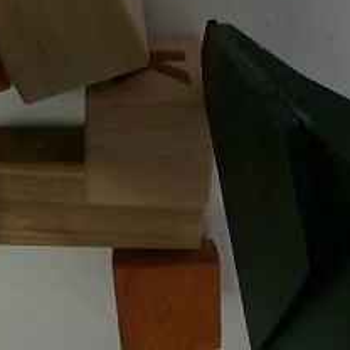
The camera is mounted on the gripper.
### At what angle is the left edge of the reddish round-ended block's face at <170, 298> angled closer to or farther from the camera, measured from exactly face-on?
Closer to the camera by 3°.

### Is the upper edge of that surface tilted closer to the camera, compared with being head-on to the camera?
Yes.

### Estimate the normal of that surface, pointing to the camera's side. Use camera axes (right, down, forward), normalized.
[0.05, 0.59, -0.80]

